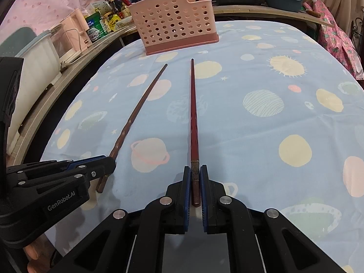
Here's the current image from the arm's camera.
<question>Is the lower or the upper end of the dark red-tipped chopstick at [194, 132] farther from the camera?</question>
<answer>the upper end</answer>
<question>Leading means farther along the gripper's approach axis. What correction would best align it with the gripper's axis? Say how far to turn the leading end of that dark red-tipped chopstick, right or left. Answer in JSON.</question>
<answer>{"turn": "right", "degrees": 2}</answer>
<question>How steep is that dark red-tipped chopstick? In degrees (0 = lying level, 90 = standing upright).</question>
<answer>2 deg</answer>
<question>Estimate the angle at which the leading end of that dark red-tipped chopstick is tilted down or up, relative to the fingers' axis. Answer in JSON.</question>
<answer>{"direction": "up", "degrees": 37}</answer>
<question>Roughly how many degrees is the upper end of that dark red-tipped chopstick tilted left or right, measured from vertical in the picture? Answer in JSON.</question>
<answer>{"direction": "left", "degrees": 1}</answer>
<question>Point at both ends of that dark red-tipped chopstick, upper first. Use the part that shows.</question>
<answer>[192, 58] and [196, 206]</answer>
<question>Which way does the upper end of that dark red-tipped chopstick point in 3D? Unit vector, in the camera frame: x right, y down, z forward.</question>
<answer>[0.03, -0.79, 0.61]</answer>
